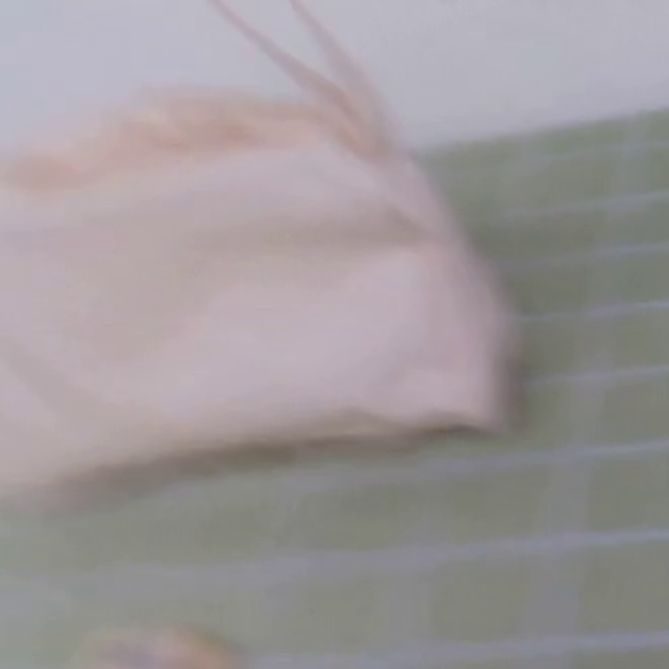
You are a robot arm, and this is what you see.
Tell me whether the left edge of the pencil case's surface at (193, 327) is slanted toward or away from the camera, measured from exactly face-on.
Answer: away
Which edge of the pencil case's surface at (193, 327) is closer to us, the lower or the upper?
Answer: upper
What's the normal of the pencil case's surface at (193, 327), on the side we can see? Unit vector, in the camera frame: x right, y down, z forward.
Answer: [-0.33, 0.51, -0.79]
